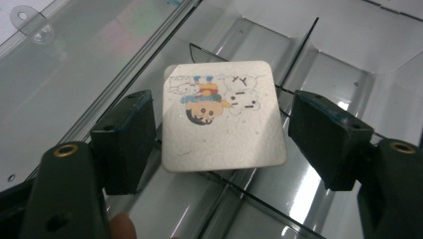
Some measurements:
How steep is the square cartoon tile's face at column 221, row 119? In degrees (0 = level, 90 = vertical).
1°.
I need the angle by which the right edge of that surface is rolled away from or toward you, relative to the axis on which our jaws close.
1° toward.
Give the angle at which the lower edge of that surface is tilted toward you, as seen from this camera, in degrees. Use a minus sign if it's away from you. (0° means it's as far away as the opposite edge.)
22
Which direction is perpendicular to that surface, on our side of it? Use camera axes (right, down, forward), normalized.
(-0.01, -0.38, -0.93)
